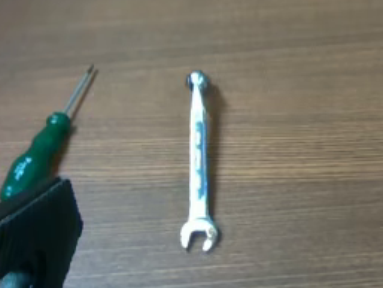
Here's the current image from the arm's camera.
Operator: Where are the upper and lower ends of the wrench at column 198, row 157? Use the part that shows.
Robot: column 198, row 70 and column 198, row 252
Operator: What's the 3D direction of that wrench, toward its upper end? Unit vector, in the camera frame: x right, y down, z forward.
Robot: x=-0.01, y=-0.83, z=0.56
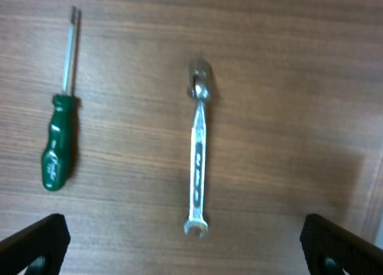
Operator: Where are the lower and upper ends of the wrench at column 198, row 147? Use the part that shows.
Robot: column 195, row 237 and column 202, row 58
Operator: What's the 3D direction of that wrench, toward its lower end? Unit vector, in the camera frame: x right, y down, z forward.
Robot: x=-0.03, y=0.96, z=0.27
